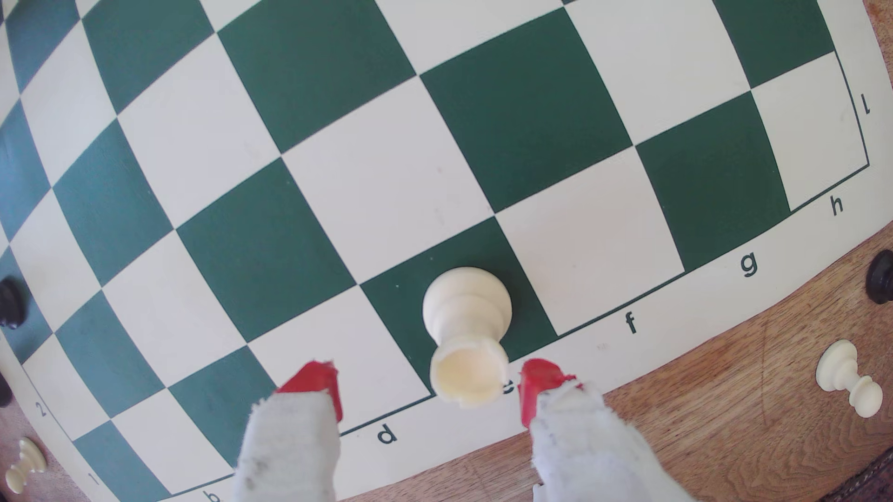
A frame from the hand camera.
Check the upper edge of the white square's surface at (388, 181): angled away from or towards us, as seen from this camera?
Towards.
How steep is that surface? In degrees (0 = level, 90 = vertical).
1°.
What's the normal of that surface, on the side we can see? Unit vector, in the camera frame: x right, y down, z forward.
(-0.01, 0.32, -0.95)
